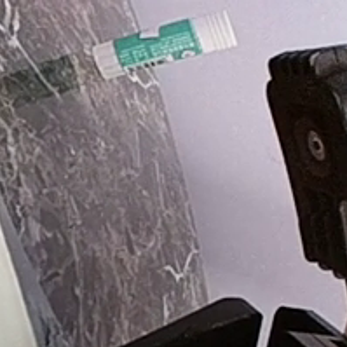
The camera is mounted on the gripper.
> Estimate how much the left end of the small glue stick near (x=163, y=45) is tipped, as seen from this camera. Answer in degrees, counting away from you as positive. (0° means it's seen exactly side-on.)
5
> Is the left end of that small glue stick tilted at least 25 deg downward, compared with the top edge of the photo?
no
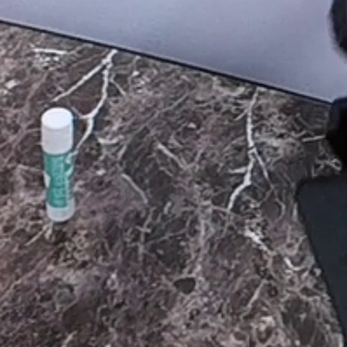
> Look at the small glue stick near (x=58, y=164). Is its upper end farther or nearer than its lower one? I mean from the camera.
nearer
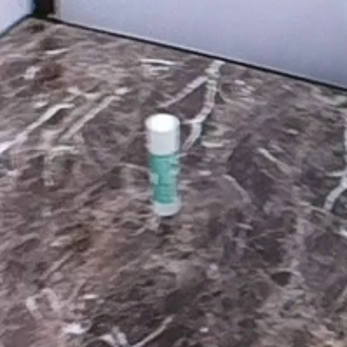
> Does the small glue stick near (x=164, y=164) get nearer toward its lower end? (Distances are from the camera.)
no
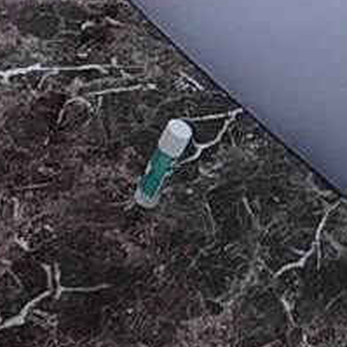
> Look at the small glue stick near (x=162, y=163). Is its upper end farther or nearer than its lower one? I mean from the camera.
nearer
